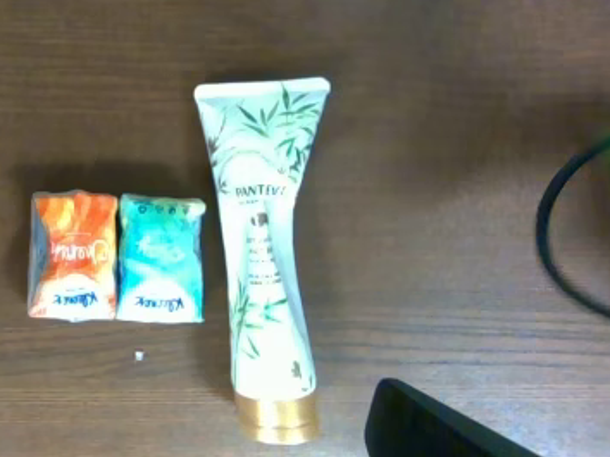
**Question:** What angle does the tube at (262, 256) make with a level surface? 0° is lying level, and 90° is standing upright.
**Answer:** 4 deg

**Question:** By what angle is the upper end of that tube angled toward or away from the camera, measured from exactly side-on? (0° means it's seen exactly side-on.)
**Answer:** 5 deg toward the camera

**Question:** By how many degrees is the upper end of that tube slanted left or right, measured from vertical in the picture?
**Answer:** 4 deg left

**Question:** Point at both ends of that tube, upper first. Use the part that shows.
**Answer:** (248, 79) and (275, 443)

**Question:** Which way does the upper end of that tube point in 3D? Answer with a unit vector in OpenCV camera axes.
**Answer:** (-0.07, -1.00, -0.03)

